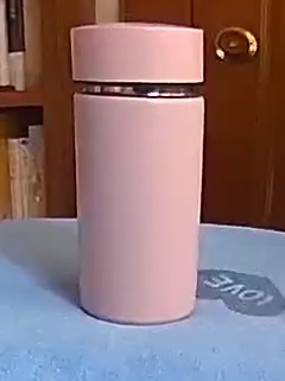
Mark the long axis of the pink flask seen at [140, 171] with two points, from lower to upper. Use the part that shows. [139, 323] and [138, 23]
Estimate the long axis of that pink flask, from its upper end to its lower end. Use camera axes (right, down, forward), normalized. x=-0.01, y=0.97, z=0.22
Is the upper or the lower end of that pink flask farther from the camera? The lower end.
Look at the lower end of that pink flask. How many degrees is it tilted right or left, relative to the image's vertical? 0°.
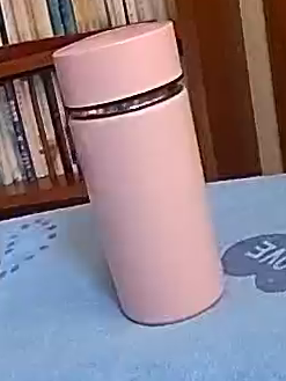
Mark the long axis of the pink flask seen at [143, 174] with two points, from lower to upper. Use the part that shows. [179, 320] and [113, 29]
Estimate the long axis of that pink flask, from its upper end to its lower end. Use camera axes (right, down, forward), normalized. x=0.23, y=0.92, z=0.32
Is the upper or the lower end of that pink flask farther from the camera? The lower end.
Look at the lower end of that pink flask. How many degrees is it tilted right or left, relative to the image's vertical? 13° right.
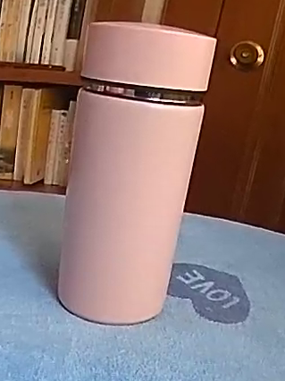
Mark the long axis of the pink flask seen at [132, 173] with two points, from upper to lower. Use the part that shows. [152, 24] and [115, 324]
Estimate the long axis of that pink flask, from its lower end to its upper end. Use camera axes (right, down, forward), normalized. x=0.11, y=-0.95, z=-0.29
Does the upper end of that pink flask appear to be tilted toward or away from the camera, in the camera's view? Toward the camera.
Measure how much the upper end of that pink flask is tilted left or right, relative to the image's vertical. 7° right.
